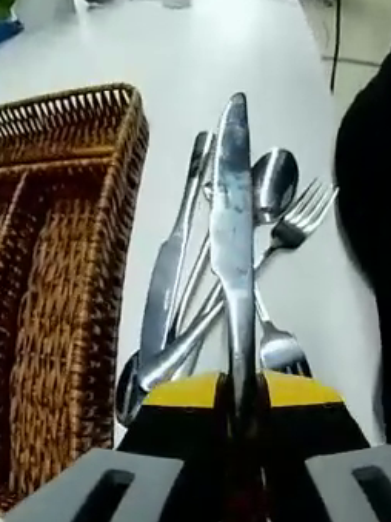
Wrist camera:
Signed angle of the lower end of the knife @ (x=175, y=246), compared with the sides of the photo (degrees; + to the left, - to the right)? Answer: 15
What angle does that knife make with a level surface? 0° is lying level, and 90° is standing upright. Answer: 0 degrees.
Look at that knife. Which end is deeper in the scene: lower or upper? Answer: Upper.
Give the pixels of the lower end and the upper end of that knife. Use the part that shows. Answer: (x=146, y=360) and (x=208, y=133)
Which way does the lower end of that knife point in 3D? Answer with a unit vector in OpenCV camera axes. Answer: [-0.21, 0.90, -0.39]
